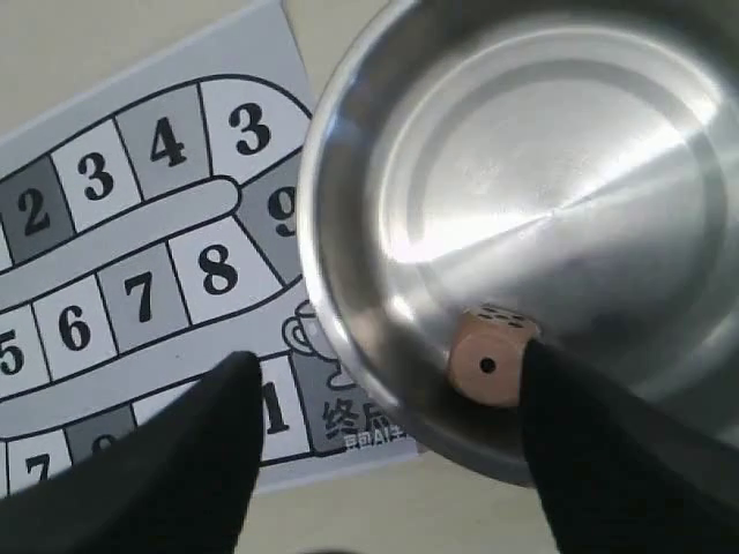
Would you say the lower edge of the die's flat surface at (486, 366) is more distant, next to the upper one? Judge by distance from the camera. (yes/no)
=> yes
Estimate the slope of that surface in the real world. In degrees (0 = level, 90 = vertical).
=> 4 degrees
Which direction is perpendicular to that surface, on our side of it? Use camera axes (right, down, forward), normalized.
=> x=-0.32, y=0.12, z=-0.94
